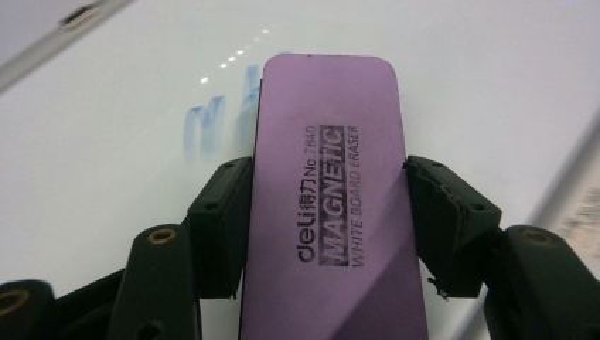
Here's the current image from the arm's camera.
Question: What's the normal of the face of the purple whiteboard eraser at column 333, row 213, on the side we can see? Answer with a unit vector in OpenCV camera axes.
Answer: [0.01, -0.38, -0.92]

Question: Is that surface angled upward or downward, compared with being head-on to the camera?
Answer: Upward

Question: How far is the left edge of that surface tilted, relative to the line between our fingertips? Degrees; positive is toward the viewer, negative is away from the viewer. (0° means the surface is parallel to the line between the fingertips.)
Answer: 1

